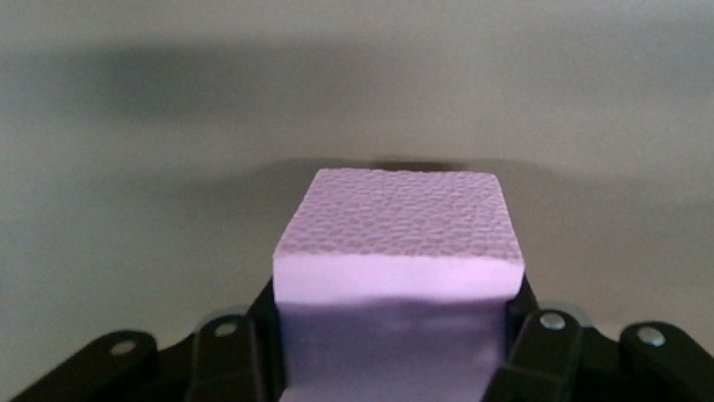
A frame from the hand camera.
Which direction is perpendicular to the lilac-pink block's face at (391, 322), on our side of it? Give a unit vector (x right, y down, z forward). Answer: (-0.07, 0.41, -0.91)
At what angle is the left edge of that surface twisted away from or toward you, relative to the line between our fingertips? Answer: Toward by 4 deg
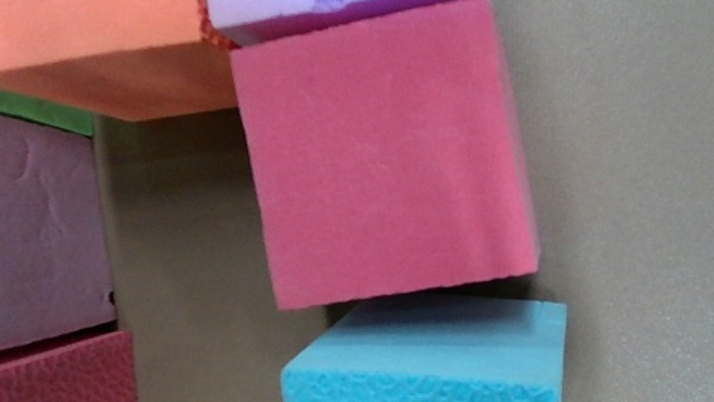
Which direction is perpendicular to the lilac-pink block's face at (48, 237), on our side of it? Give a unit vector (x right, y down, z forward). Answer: (0.97, -0.14, -0.21)
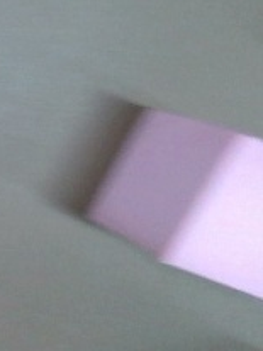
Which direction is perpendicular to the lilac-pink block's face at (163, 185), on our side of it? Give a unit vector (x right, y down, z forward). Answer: (-0.71, -0.37, -0.60)
